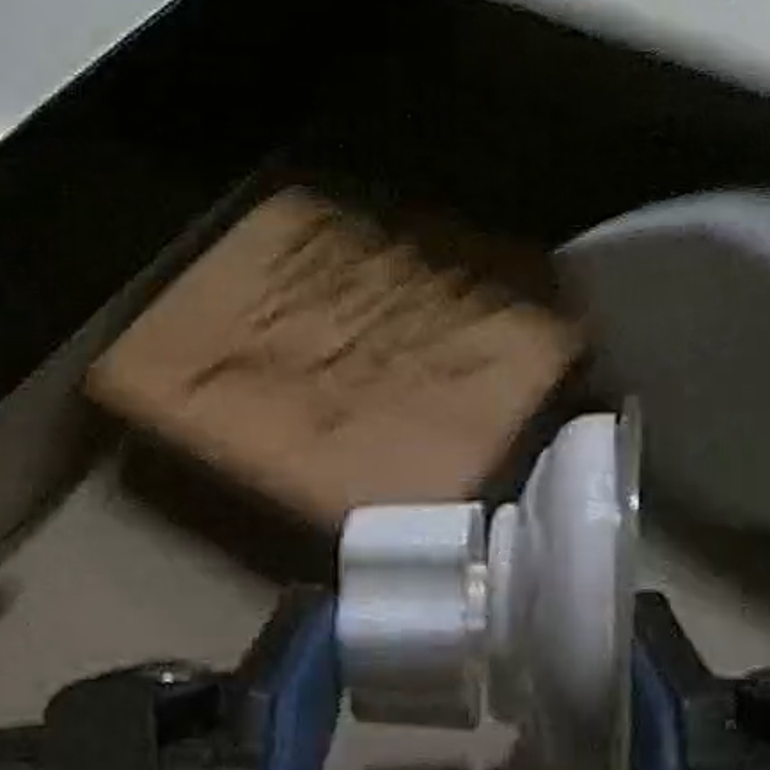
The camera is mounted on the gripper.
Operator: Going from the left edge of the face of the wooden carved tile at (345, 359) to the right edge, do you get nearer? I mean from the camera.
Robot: Yep.
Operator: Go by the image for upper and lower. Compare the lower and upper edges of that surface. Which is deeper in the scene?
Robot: Upper.
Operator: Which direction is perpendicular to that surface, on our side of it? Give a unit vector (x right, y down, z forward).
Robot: x=-0.22, y=-0.57, z=-0.79
